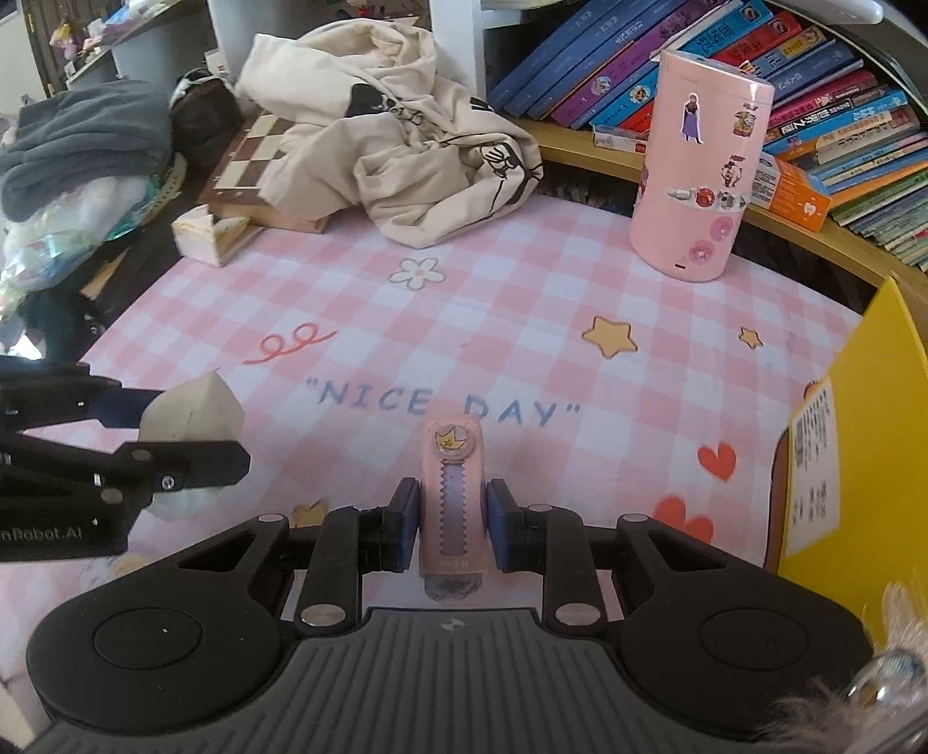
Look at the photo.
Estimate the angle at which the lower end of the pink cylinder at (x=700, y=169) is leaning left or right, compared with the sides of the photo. 13 deg left
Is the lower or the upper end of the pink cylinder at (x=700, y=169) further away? lower
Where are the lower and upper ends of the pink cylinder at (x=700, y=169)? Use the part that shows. (x=671, y=276) and (x=719, y=62)
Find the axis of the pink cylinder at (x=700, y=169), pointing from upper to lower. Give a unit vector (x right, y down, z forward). [0.04, 0.64, 0.77]
